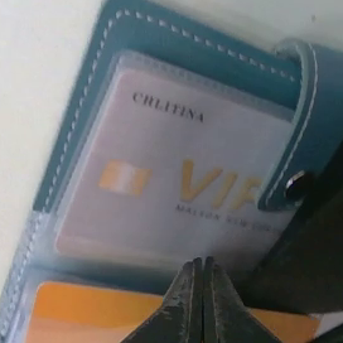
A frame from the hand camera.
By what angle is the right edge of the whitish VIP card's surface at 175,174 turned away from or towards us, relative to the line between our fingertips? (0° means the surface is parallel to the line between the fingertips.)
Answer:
11° away
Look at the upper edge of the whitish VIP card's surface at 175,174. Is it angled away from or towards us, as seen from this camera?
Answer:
towards
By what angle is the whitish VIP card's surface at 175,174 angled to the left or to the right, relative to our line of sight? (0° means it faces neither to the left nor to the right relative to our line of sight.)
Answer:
10° right
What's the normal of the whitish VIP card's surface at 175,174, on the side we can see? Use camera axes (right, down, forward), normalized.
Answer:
[0.14, 0.53, -0.84]
